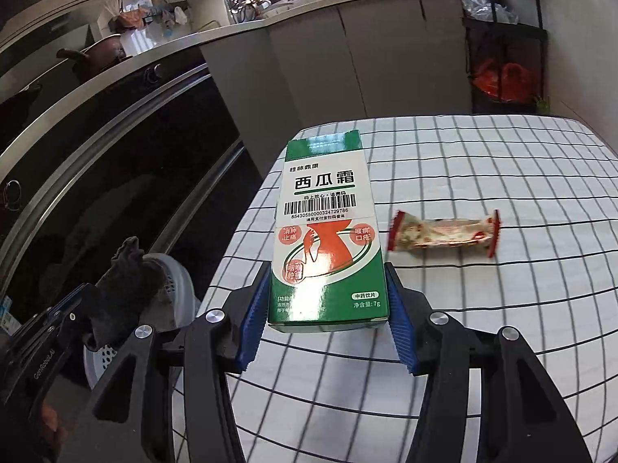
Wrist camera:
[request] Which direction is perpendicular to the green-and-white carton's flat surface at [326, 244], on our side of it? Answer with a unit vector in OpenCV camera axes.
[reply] x=-0.21, y=-0.51, z=-0.84
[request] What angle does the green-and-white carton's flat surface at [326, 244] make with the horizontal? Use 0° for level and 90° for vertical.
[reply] 14 deg
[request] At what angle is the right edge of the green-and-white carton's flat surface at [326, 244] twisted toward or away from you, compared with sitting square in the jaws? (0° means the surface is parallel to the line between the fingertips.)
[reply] toward by 9 deg
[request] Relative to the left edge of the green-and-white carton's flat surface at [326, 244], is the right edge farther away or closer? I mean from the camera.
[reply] closer
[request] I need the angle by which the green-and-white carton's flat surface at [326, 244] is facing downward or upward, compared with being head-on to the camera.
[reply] up by 28 deg
